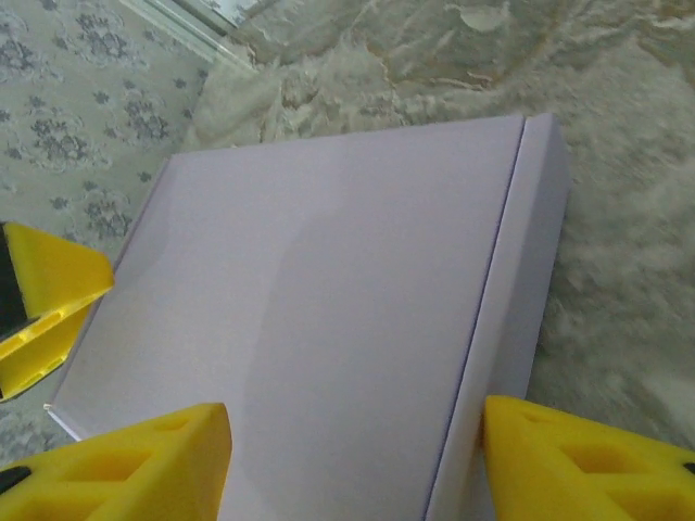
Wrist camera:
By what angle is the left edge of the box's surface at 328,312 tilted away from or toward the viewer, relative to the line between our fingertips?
Away by 33°.

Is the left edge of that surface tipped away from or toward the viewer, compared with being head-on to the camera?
Away.

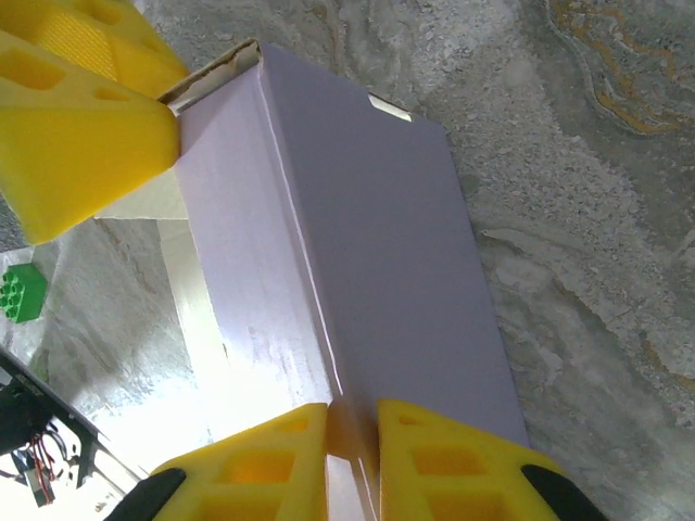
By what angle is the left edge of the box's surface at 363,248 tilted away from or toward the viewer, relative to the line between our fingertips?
Toward by 56°.

